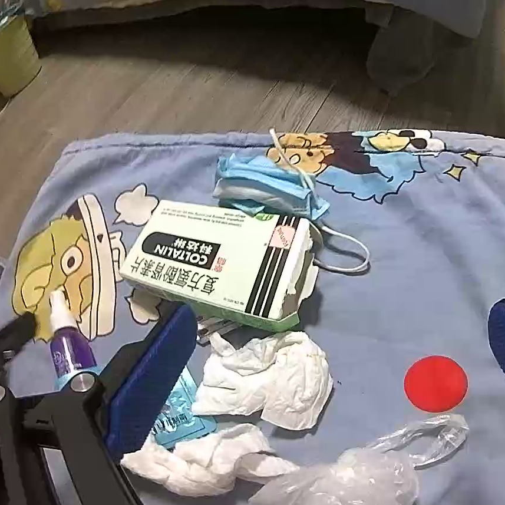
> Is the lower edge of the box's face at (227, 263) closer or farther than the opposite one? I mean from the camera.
closer
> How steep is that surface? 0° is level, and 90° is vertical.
6°
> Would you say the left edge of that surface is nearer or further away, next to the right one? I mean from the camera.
further away
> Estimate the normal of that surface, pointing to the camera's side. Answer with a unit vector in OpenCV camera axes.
(-0.26, -0.52, -0.81)
